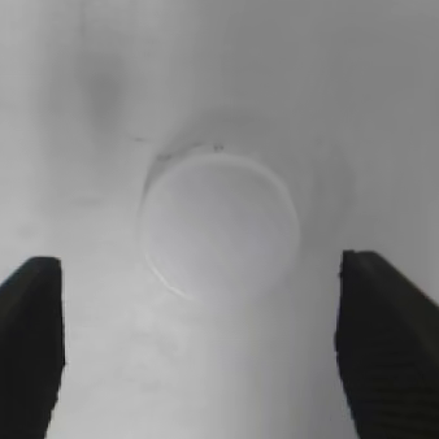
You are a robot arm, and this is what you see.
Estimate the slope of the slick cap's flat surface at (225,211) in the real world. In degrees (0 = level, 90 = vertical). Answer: 1 deg.
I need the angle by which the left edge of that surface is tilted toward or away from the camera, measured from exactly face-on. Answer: Away by 1 deg.
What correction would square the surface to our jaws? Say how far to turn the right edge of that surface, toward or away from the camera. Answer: Turn it away from the camera by 4 deg.
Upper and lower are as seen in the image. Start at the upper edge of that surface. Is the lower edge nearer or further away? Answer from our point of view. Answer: Further away.
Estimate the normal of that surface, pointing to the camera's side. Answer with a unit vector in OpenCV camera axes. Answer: [-0.03, 0.35, -0.94]
